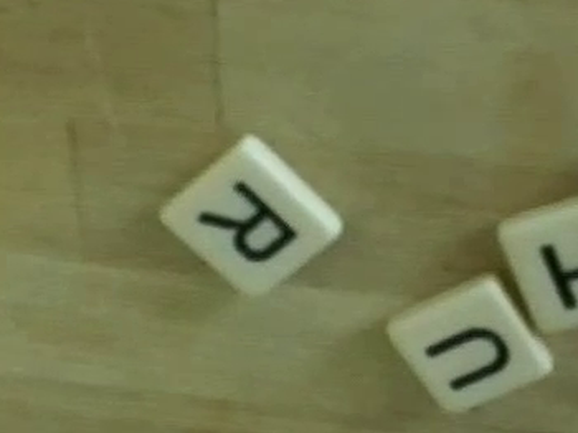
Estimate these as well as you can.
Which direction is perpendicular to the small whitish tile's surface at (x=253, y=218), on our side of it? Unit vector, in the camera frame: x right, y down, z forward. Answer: [-0.20, 0.45, -0.87]
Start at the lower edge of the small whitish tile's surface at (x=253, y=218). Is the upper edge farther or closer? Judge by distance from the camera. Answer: Closer
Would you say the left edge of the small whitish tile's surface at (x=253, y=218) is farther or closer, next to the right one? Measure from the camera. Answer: Farther
